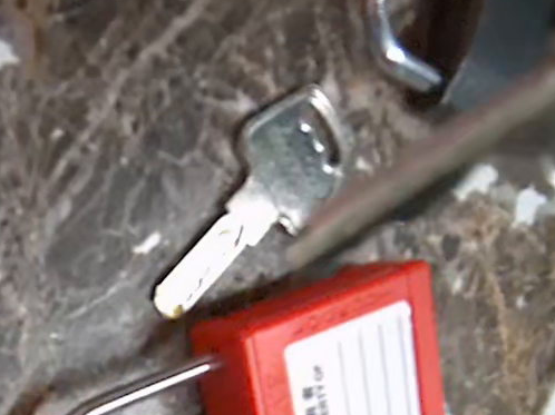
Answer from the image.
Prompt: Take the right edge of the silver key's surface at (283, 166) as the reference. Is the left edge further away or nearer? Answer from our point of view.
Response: Nearer

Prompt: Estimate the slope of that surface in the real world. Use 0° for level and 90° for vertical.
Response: 2°

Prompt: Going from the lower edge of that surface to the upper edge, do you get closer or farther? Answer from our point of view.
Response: Farther

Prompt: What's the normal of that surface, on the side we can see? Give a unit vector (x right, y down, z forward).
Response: x=0.60, y=-0.09, z=-0.79

